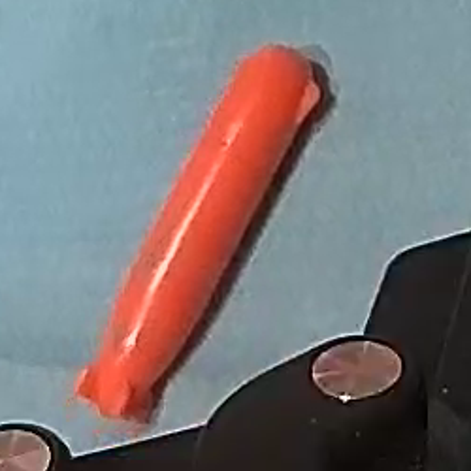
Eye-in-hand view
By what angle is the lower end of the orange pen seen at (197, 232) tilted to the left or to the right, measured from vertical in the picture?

to the left by 26°

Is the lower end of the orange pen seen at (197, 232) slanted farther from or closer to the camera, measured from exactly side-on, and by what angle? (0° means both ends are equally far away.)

farther from the camera by 1°

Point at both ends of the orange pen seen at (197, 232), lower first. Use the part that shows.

(109, 417) and (292, 48)

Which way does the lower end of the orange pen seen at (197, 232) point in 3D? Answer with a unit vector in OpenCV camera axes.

(-0.46, 0.89, 0.00)

